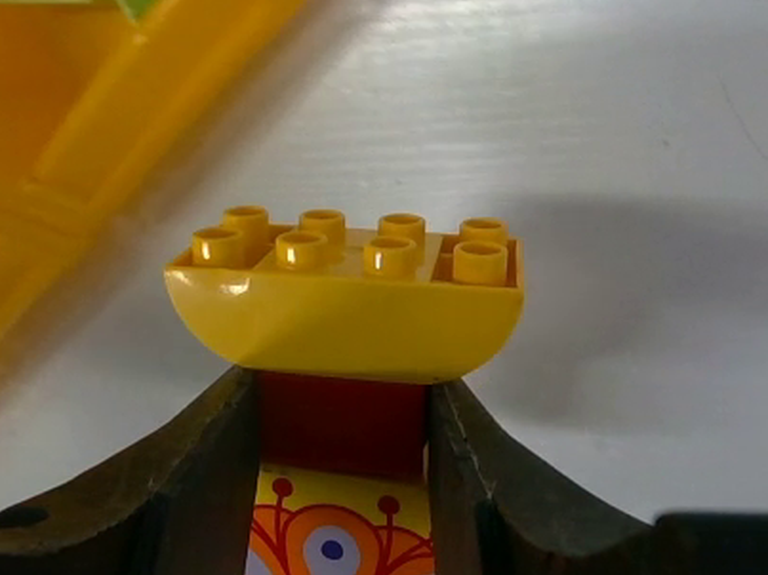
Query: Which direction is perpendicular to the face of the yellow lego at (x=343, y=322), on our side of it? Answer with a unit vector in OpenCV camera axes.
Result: (-0.12, 0.46, -0.88)
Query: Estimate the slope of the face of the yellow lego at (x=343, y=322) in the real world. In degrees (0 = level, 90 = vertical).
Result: 19 degrees.
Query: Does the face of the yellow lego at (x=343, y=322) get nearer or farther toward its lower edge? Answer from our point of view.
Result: Farther.
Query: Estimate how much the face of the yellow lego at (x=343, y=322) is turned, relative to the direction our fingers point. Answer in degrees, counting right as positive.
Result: -8
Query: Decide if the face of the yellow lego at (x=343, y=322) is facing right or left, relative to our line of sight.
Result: Left.
